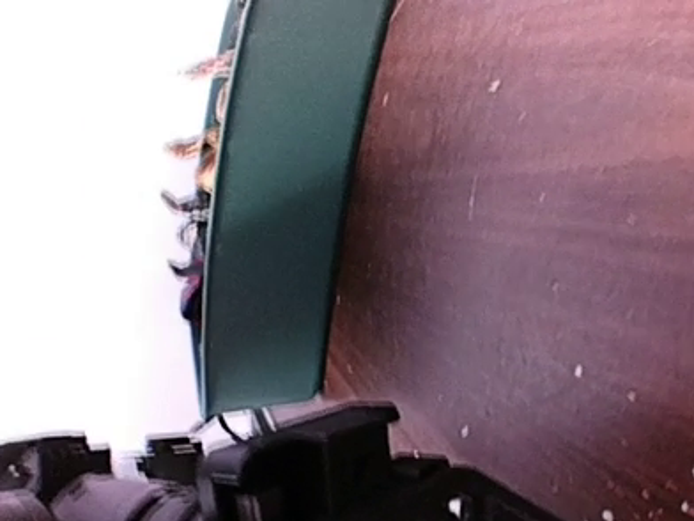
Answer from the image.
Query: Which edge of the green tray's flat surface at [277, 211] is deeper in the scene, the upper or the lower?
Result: lower
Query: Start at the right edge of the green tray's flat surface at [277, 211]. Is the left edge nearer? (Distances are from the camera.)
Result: yep
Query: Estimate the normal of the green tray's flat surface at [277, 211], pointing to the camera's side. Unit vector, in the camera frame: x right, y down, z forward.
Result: x=0.36, y=0.30, z=-0.89
